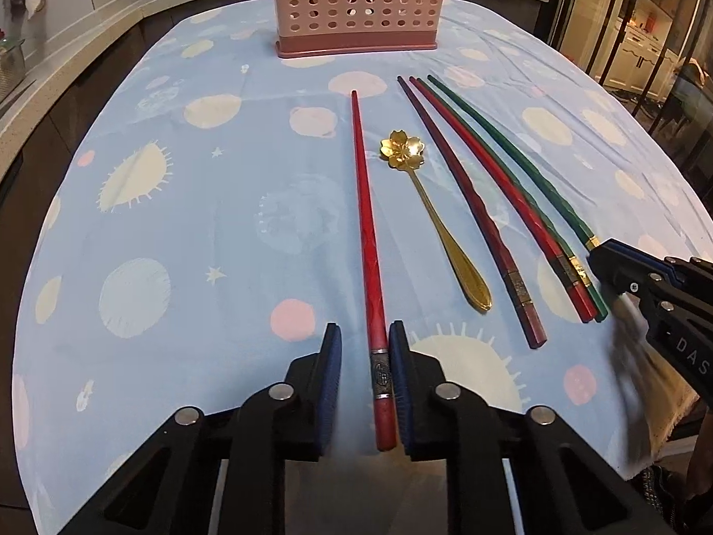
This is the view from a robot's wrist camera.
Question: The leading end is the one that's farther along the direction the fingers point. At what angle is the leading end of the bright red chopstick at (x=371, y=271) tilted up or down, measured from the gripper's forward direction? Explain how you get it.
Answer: Ends: upper (x=353, y=91); lower (x=387, y=450)
Axis, lower to upper (right, down, forward): [-0.06, -0.86, 0.50]
Fingers: [0.01, -0.32, 0.95]
Result: Up by 41 degrees

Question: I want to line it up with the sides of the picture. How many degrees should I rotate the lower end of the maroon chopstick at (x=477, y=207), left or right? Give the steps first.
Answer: Ends: lower (x=540, y=346); upper (x=398, y=76)
Result: Turn it left by 28 degrees

